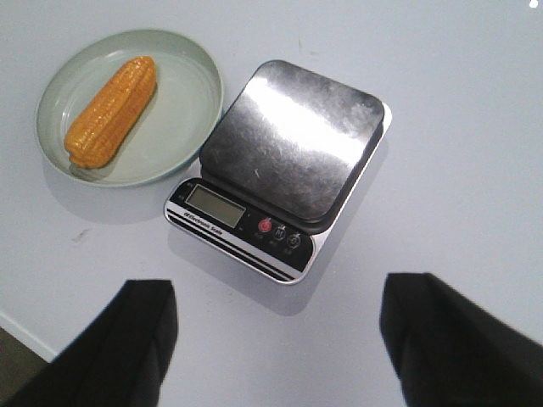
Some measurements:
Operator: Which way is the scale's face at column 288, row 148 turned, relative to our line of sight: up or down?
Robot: up
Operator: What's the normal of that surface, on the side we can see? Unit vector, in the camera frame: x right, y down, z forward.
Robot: [-0.09, -0.40, -0.91]
